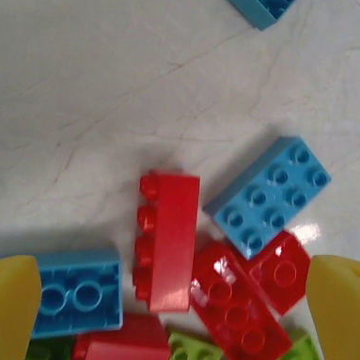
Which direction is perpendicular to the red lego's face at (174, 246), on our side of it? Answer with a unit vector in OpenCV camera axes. [0.23, 0.12, -0.97]
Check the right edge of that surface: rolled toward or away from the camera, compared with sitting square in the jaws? Away
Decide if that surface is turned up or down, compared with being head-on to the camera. Down
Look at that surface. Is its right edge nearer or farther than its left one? Farther
